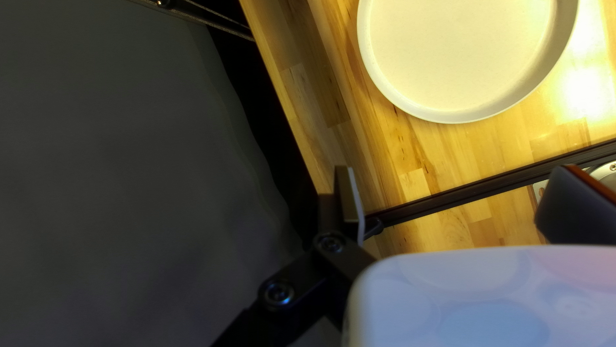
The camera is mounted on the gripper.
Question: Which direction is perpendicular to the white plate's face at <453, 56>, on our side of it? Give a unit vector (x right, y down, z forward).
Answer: x=-0.14, y=0.24, z=-0.96

